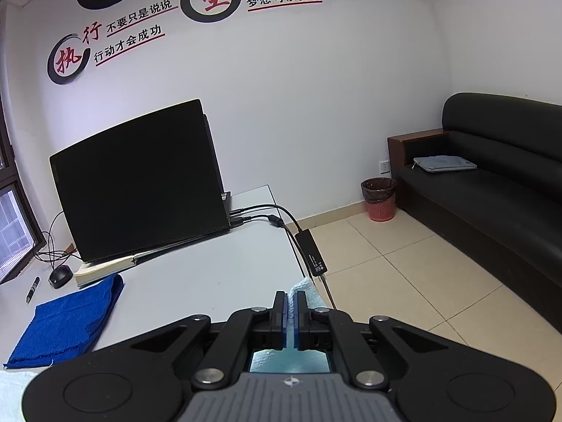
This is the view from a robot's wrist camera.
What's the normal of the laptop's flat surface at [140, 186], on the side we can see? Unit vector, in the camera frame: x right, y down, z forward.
x=0.16, y=0.30, z=-0.94
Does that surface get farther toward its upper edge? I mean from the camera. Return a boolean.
false
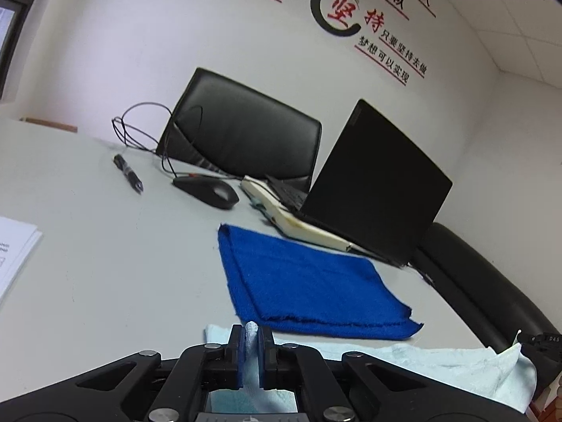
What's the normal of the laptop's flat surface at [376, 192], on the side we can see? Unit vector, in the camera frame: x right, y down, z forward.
x=0.33, y=0.36, z=-0.87
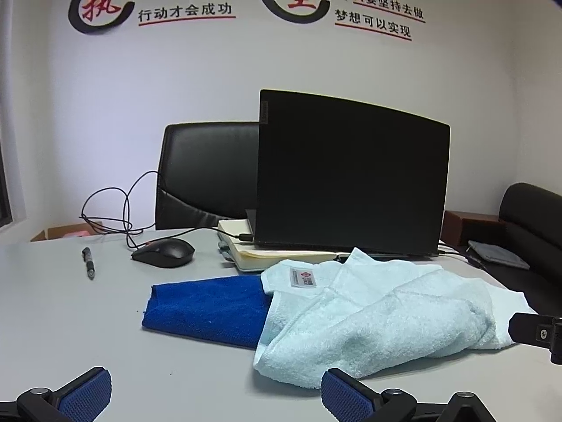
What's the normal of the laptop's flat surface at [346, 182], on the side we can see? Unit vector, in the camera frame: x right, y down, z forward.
x=0.17, y=0.18, z=-0.97
